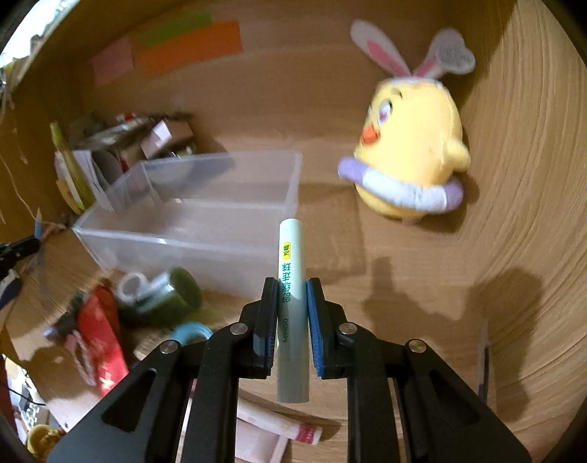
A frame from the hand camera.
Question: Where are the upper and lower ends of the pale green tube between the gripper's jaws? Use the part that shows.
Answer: [291, 218] and [295, 403]

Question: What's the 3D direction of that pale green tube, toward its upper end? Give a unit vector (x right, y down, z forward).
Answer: (-0.03, -0.83, 0.55)

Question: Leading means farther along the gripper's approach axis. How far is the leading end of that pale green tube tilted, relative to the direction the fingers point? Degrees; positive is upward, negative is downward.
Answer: 41

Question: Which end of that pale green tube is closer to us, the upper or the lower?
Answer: Lower.

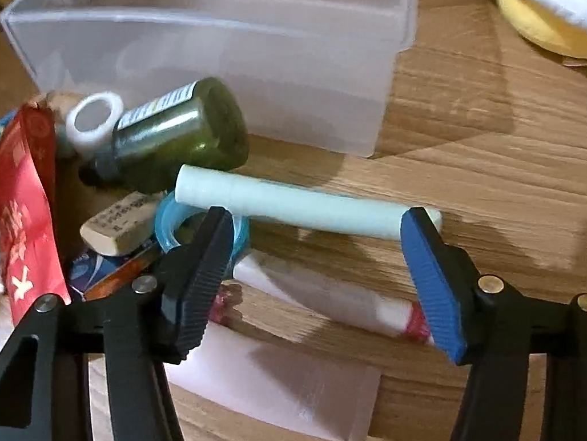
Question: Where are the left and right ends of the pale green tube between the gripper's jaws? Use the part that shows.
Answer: [176, 180] and [405, 225]

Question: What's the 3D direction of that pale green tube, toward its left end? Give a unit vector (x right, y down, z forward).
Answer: (-0.98, -0.19, -0.02)

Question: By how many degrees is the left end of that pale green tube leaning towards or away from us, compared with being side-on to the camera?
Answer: 0°.

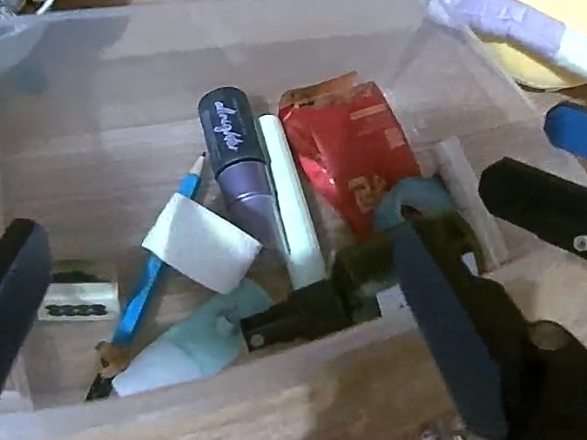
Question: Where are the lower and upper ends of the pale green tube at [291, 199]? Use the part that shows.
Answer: [311, 286] and [270, 113]

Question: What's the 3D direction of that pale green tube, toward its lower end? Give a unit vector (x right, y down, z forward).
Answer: (0.21, 0.89, -0.41)

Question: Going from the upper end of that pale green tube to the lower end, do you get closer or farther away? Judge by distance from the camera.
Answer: Closer.

